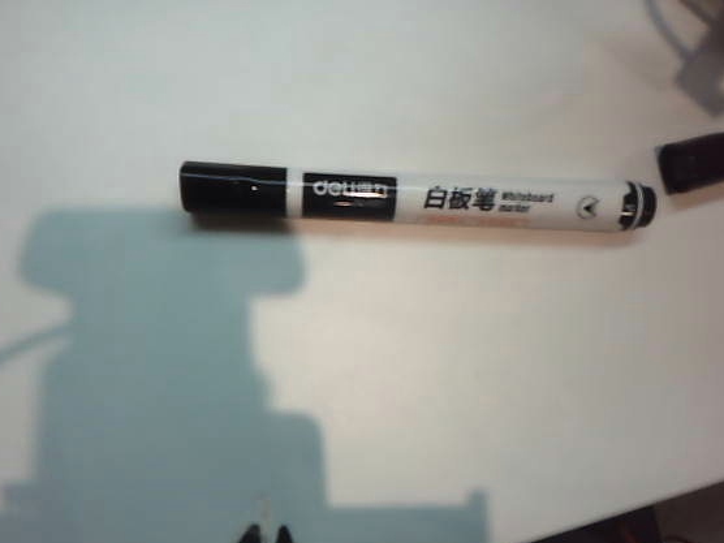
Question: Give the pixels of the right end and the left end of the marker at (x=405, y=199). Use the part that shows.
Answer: (x=655, y=210) and (x=180, y=188)

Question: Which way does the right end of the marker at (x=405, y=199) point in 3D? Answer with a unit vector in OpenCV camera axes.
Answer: x=0.99, y=0.04, z=0.12

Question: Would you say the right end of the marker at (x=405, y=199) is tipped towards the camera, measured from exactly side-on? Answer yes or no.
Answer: No.

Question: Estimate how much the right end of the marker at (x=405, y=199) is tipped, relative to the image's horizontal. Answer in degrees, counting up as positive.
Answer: -3

